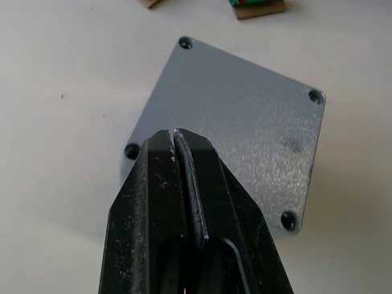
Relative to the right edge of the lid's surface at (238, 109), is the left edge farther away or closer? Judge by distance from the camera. closer
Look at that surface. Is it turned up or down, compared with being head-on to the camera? up
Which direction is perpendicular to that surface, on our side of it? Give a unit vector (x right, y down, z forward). x=0.23, y=-0.32, z=-0.92
